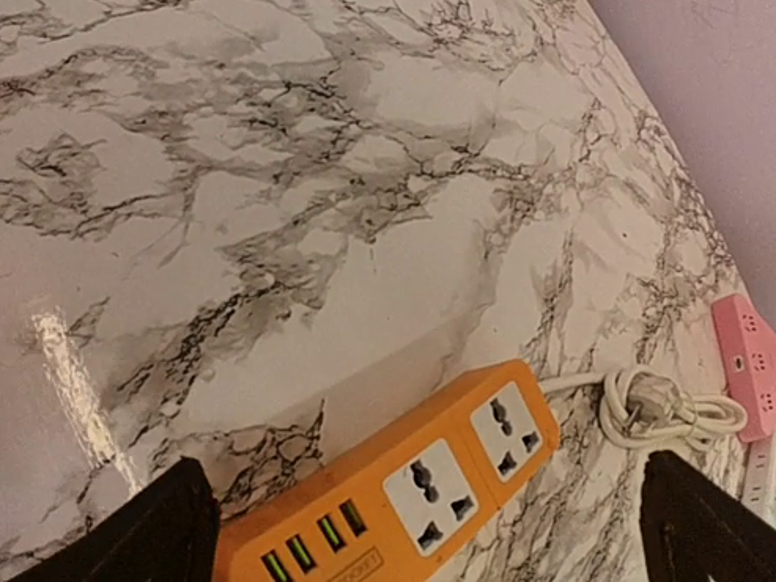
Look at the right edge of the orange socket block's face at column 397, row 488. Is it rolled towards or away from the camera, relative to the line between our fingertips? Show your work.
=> Normal (right, down, forward): [0.57, -0.30, -0.76]
Line between the fingertips: [1.00, -0.01, -0.08]
Result: Away
